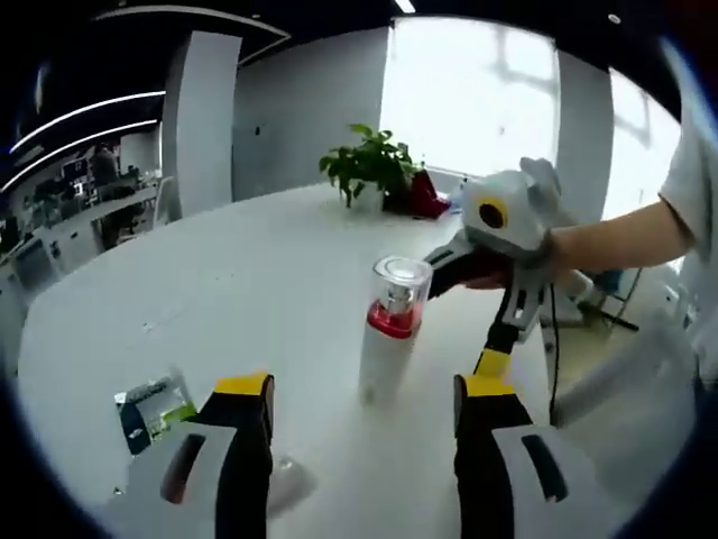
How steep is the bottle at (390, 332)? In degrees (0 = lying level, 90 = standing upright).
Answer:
85°
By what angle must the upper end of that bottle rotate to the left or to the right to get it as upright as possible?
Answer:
turn it 1° to the left
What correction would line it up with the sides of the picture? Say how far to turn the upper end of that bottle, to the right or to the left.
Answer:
turn it 13° to the left
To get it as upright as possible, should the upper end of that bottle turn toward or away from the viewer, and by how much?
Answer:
turn it 5° toward the viewer
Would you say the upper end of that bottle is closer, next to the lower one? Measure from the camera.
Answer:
yes
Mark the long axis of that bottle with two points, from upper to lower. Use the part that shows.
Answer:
(405, 258) and (372, 405)
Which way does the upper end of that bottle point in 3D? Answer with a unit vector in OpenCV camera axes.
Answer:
x=0.10, y=-0.91, z=-0.40
